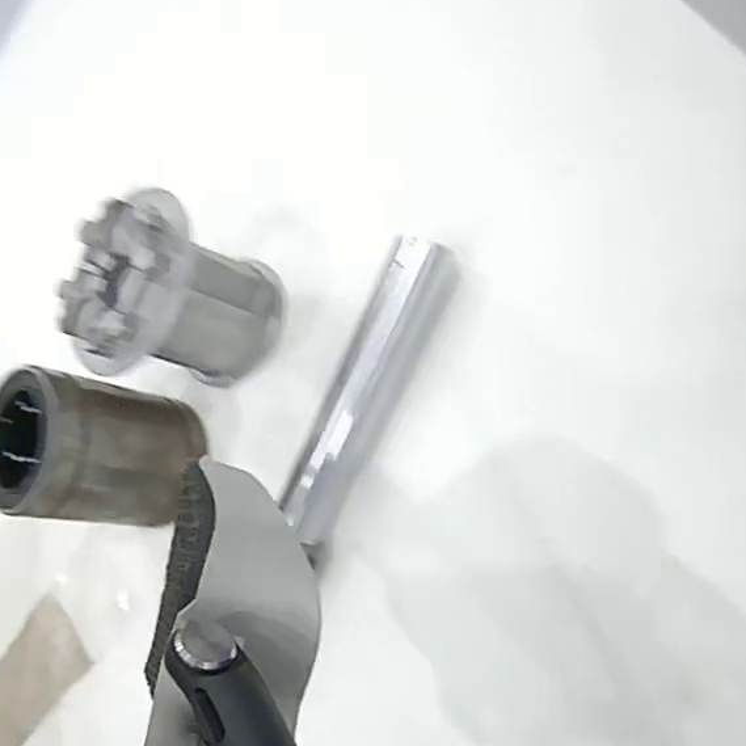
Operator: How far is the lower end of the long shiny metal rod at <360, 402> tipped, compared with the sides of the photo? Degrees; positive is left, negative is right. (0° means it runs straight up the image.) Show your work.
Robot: Ends: lower <289, 543>; upper <437, 244>
Result: 26
